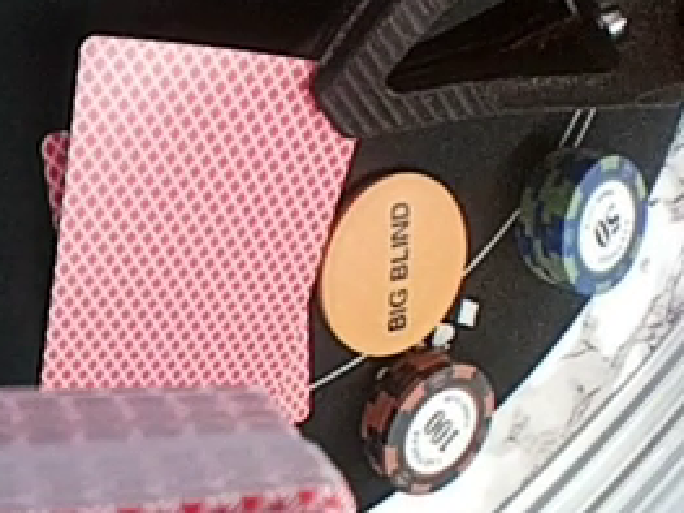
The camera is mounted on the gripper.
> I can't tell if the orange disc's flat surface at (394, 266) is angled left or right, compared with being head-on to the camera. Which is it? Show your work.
Normal (right, down, forward): [0.54, 0.26, -0.80]
Result: Right
